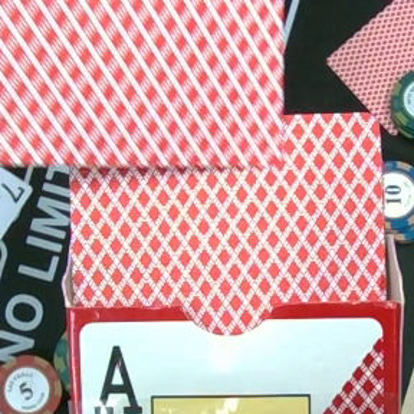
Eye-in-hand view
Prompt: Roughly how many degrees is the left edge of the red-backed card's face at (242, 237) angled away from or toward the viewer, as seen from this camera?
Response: 3° away

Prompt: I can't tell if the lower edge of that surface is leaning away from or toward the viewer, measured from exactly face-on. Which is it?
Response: toward

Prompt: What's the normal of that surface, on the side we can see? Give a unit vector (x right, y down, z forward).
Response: (-0.11, -0.28, -0.95)

